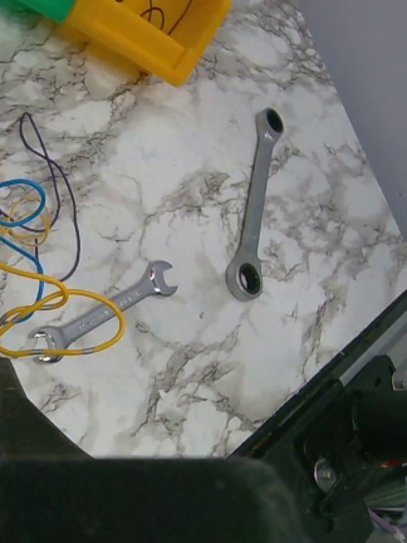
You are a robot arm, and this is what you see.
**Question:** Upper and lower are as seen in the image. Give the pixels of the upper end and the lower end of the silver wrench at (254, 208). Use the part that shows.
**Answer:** (271, 108) and (239, 300)

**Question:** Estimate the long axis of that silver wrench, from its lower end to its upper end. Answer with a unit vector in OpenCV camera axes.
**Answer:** x=0.15, y=-0.80, z=0.58

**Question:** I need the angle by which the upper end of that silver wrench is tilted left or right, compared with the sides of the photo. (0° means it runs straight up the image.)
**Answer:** 10 degrees right

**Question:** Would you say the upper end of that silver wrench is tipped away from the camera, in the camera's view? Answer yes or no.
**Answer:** yes

